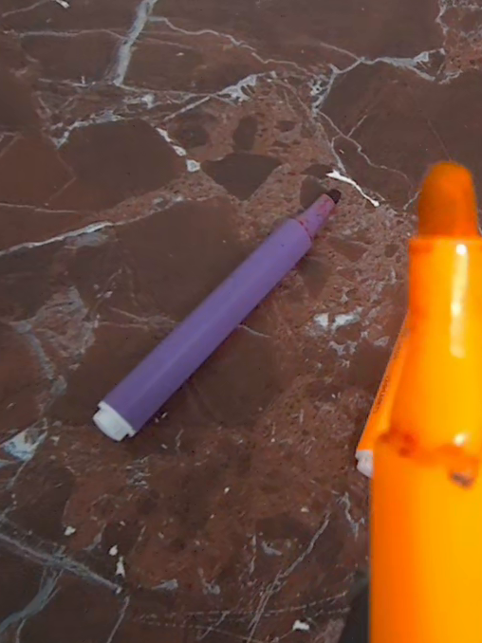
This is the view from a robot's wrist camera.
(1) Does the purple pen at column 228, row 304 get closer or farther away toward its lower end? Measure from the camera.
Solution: closer
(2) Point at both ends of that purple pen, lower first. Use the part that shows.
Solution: column 103, row 432 and column 338, row 192
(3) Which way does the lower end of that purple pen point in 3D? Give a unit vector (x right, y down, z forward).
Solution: [-0.67, 0.69, -0.26]
